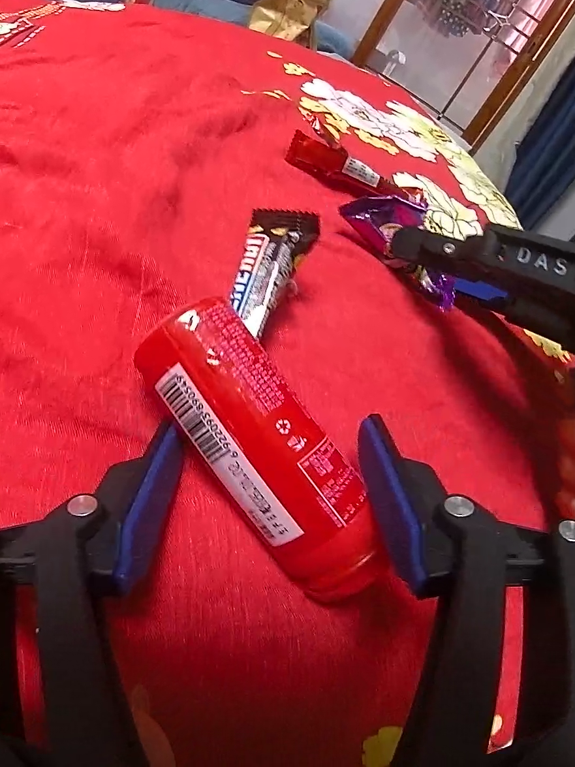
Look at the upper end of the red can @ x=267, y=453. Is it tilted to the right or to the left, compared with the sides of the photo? To the left
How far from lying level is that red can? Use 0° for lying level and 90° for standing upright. 8 degrees
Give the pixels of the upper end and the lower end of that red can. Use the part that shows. x=178, y=312 and x=361, y=589
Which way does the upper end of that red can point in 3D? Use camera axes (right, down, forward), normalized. x=-0.55, y=-0.84, z=0.03
